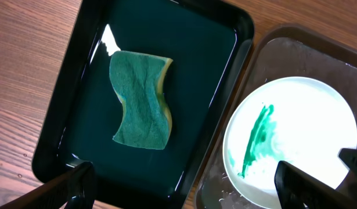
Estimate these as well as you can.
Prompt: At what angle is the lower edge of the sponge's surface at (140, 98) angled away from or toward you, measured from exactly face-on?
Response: Away by 6°

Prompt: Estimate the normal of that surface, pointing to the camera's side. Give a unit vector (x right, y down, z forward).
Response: (0.01, 0.13, -0.99)

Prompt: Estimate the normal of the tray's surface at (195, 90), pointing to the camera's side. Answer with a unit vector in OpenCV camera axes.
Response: (0.02, 0.12, -0.99)

